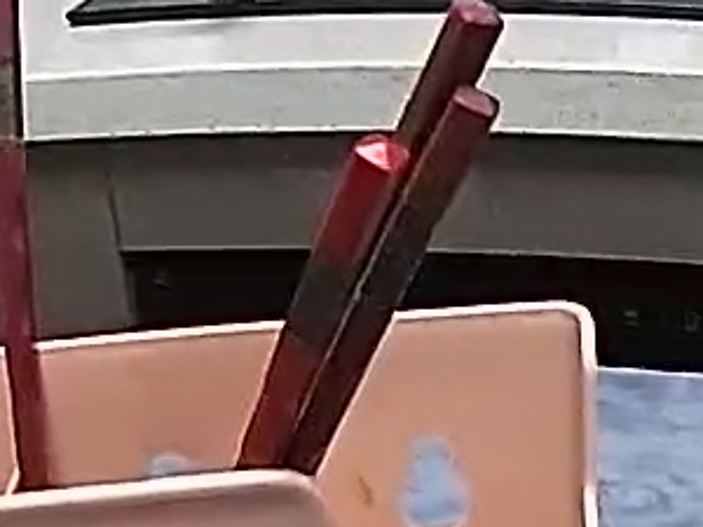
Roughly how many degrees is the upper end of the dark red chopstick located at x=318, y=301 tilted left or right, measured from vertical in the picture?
right by 22°
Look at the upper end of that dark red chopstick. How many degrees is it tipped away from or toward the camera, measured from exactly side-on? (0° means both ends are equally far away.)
toward by 42°
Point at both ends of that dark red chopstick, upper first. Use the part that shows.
x=390, y=135 and x=251, y=469
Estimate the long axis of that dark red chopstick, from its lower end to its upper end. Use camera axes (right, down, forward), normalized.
x=0.30, y=-0.71, z=-0.64
